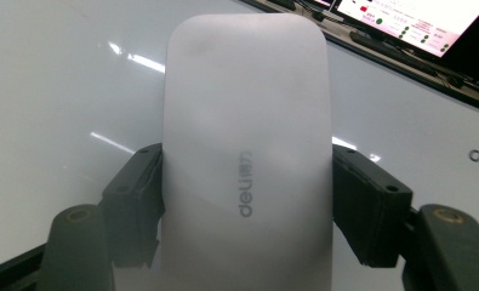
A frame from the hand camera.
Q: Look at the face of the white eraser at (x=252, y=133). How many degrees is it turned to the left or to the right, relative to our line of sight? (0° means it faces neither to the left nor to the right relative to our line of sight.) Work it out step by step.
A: Normal (right, down, forward): (0.03, -0.14, -0.99)
Result: right by 4 degrees
